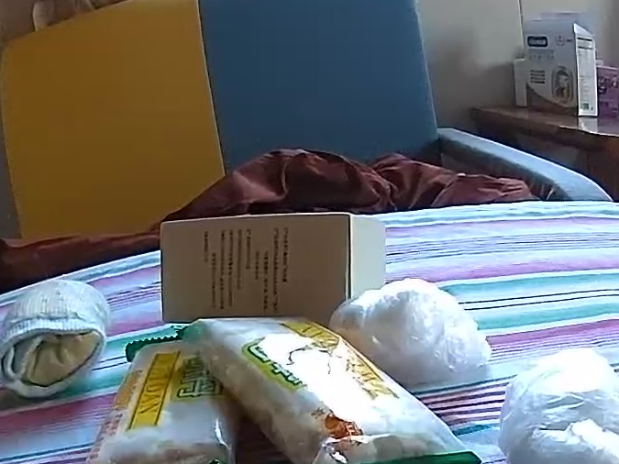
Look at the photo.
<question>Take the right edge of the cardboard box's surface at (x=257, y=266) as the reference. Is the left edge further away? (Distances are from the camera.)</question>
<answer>yes</answer>
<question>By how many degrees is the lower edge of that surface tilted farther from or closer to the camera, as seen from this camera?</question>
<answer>1° closer to the camera</answer>
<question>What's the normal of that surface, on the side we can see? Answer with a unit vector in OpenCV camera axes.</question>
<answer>(-0.38, -0.08, -0.92)</answer>
